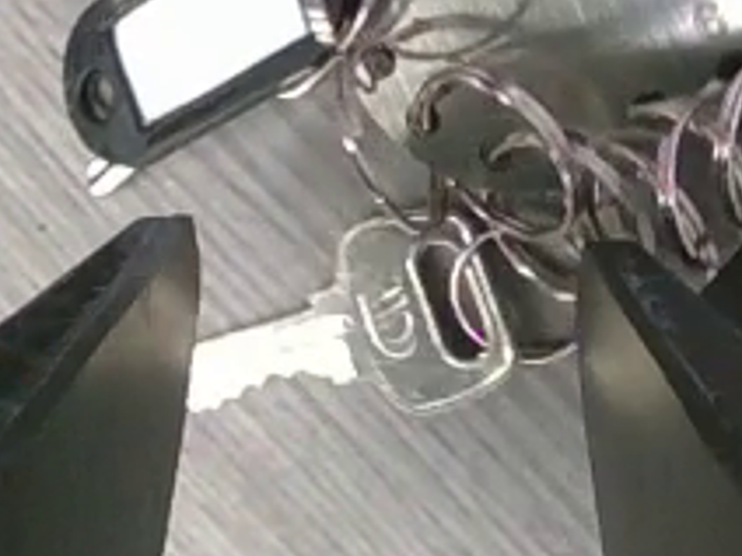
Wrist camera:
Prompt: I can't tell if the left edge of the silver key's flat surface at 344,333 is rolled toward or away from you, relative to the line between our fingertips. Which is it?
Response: away

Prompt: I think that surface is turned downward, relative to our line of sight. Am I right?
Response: yep

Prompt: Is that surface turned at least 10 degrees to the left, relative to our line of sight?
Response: yep

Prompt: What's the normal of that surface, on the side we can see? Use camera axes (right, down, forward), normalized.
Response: (-0.40, 0.32, -0.86)

